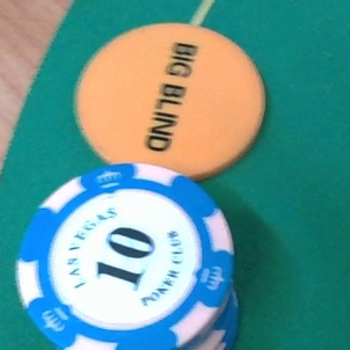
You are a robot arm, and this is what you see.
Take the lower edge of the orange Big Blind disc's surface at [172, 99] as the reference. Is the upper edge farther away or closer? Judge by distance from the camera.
farther away
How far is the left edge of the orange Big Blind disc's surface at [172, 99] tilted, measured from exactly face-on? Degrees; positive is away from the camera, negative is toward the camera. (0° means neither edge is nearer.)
7
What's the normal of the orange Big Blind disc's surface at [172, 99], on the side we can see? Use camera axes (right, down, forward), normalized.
x=-0.11, y=-0.50, z=-0.86
